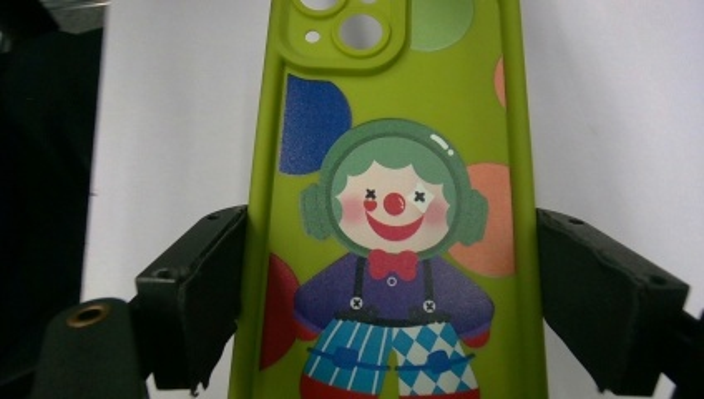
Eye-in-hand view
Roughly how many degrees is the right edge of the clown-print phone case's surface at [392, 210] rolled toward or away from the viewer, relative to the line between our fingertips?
0 deg
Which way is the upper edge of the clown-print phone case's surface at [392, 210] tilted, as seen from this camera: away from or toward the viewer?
away from the viewer
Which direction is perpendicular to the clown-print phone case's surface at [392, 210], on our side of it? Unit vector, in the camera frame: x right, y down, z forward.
x=0.00, y=-0.23, z=-0.97
